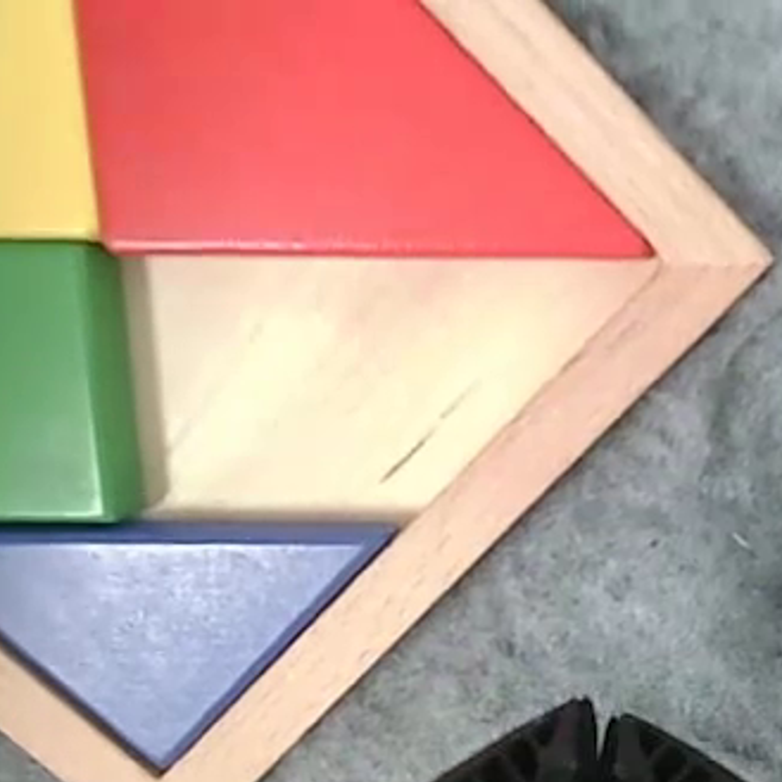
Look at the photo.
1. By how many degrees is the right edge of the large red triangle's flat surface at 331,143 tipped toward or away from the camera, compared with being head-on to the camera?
toward by 16 deg
